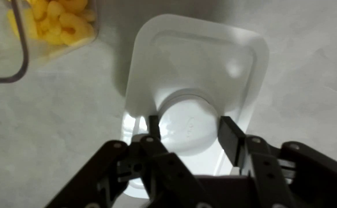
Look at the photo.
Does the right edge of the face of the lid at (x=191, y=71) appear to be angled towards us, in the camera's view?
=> No.
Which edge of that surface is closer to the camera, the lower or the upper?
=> The upper edge.
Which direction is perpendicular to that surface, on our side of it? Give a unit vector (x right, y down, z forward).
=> [0.12, 0.34, -0.93]
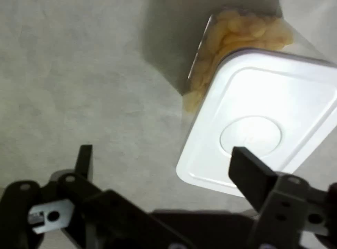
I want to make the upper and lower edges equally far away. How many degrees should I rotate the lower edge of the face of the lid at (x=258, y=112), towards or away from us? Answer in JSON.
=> {"turn": "towards", "degrees": 35}
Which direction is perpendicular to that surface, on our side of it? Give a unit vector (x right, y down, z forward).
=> [-0.03, 0.60, -0.80]
